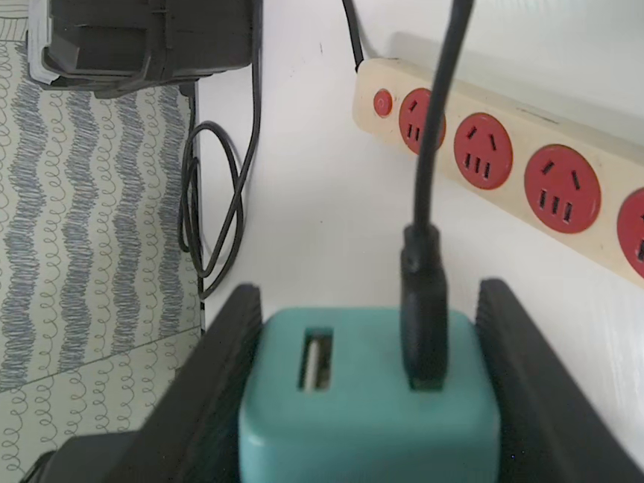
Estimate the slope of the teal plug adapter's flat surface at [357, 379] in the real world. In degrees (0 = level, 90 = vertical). 77°
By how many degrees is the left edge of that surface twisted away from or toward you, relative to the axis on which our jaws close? 1° away
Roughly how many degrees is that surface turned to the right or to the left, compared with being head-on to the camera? 1° left
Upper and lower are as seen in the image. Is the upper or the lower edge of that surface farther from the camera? upper
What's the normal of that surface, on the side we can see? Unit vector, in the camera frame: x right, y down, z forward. x=-0.04, y=-0.81, z=-0.58
